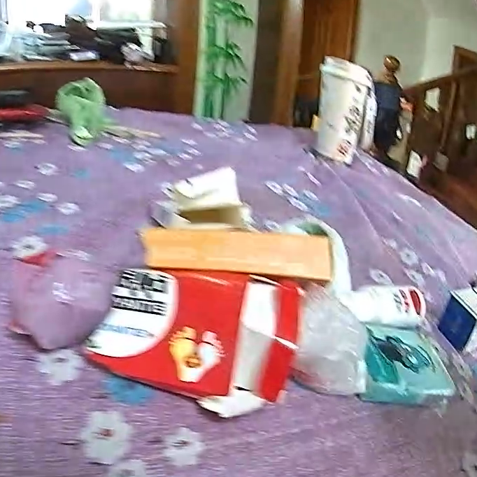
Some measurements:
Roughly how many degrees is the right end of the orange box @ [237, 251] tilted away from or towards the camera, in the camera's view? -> Away by 4 degrees.
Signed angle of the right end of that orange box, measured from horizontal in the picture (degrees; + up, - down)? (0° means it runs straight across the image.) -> -5
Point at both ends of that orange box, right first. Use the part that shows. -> [332, 262] and [140, 246]
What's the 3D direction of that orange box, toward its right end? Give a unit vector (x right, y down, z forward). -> x=1.00, y=0.05, z=0.06
